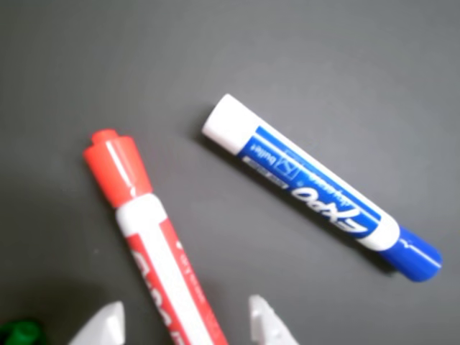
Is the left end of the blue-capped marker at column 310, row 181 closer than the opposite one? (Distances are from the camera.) Yes.
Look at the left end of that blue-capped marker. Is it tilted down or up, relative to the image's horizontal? Up.
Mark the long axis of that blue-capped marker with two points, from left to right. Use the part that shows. column 213, row 110 and column 435, row 273
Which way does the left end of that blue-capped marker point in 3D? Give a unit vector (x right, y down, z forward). (-0.81, -0.57, -0.10)
